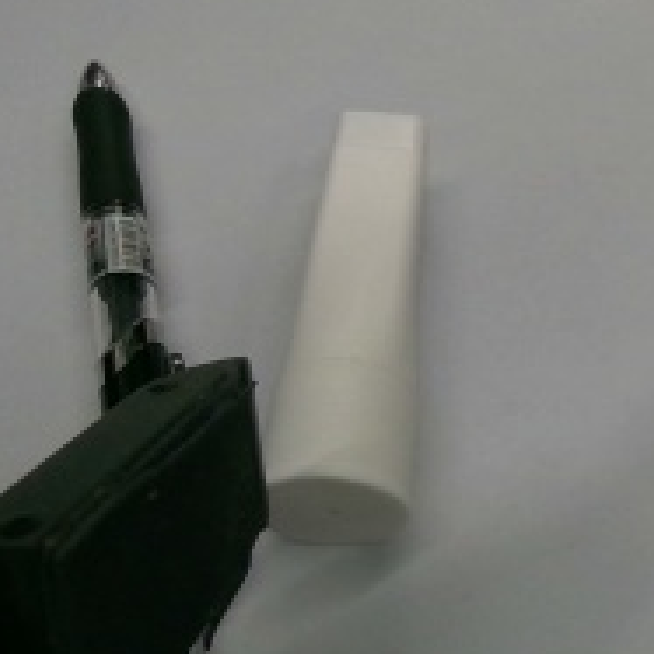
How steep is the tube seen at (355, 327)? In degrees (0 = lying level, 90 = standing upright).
2 deg

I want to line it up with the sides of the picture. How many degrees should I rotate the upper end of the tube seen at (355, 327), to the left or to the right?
turn it 6 deg left

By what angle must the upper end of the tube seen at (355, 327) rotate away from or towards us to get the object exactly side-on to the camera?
turn it 41 deg towards us

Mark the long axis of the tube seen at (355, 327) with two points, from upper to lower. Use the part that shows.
(380, 111) and (332, 545)

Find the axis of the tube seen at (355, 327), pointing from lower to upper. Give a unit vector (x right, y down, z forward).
x=0.11, y=-0.79, z=0.61

